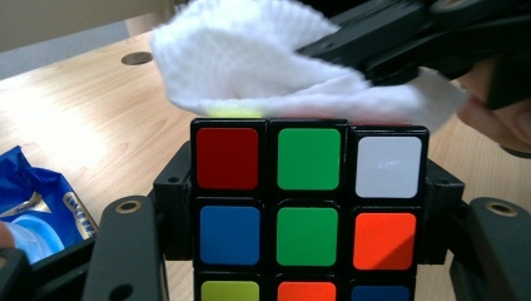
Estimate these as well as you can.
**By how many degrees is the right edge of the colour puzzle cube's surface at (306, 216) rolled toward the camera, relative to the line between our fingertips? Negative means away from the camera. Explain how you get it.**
Normal (right, down, forward): x=-0.04, y=0.12, z=-0.99
Line between the fingertips: x=1.00, y=0.00, z=0.00
Result: 2

